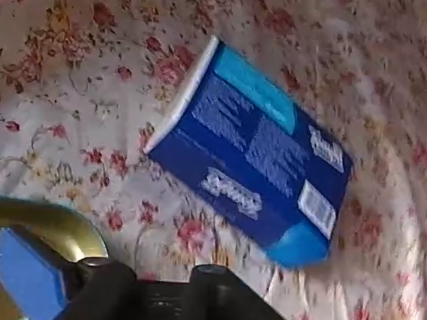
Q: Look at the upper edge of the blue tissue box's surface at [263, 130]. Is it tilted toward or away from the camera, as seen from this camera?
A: away
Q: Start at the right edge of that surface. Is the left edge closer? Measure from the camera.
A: yes
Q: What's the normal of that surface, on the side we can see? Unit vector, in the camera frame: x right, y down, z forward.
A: (0.51, -0.39, -0.77)
